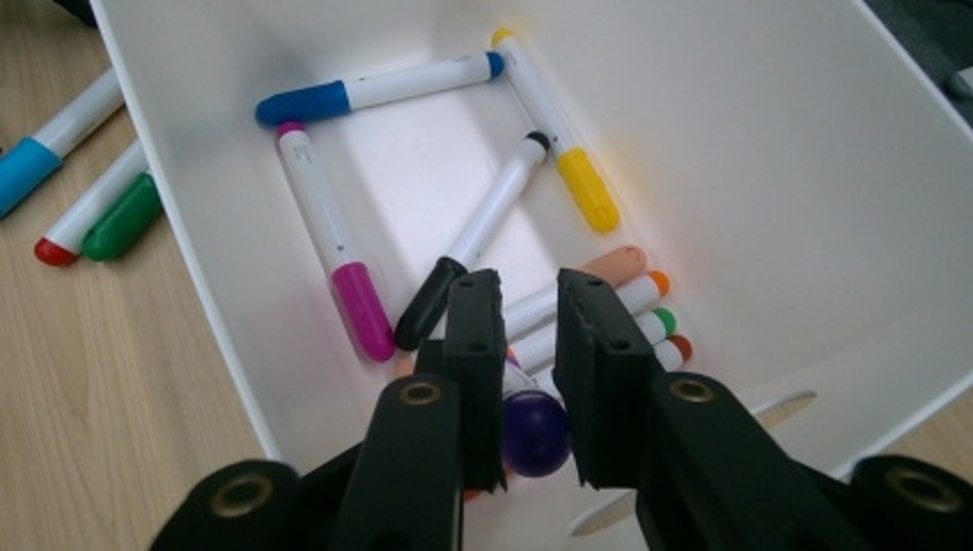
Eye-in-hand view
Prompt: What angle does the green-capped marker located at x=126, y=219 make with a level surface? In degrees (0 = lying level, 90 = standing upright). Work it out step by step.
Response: Ends: lower x=91, y=260; upper x=159, y=180
Axis, upper to lower (right, down, forward): x=-0.44, y=0.83, z=-0.33
Up: x=0.08, y=-0.31, z=-0.95
Result: 1 degree

